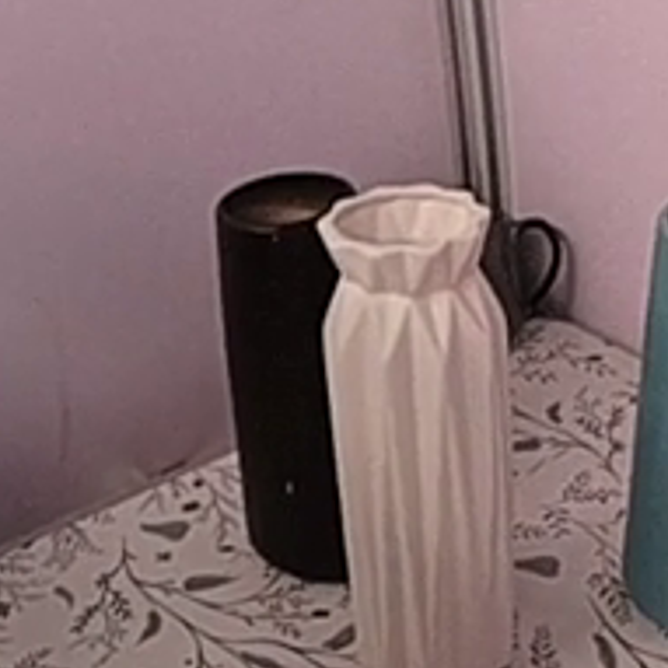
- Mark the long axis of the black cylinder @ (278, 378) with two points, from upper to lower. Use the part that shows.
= (256, 175) and (296, 581)
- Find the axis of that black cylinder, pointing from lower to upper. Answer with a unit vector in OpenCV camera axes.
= (-0.06, -0.91, -0.42)
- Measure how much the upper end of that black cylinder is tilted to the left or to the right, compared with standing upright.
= 3° to the right
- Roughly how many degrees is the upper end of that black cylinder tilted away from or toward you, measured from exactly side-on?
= 28° toward me
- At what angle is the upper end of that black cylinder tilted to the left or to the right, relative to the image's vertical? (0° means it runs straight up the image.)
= 6° to the left
